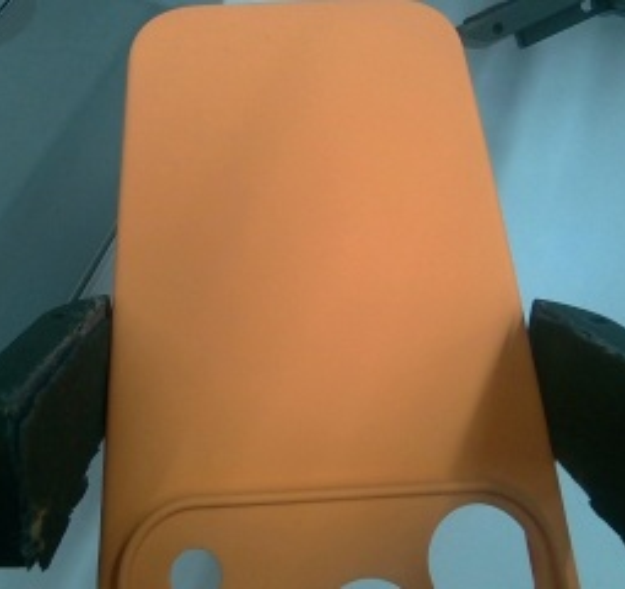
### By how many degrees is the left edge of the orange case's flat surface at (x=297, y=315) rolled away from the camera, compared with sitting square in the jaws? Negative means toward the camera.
0

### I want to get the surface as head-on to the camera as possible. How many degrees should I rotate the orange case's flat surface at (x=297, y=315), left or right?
Turn it left by 3°

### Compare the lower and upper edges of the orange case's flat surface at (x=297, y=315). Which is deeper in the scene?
Upper

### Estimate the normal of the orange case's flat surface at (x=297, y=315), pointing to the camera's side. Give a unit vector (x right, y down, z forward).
[0.08, -0.30, -0.95]

